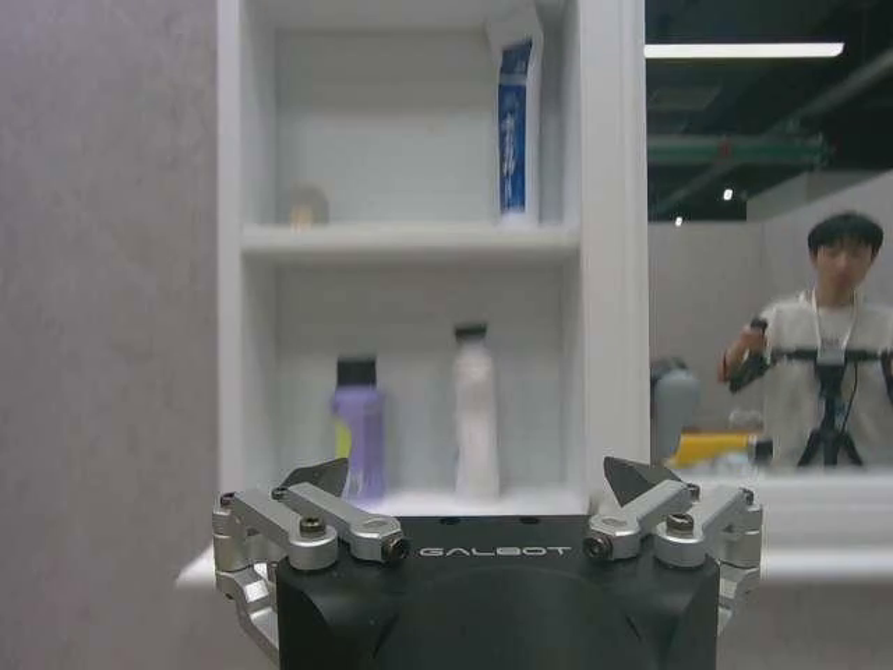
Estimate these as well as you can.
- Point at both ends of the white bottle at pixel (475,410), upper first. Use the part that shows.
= (471,324) and (479,499)
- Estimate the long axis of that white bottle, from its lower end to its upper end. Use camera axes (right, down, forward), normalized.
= (-0.05, -1.00, 0.05)
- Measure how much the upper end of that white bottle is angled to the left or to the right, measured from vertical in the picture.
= to the left by 3 degrees
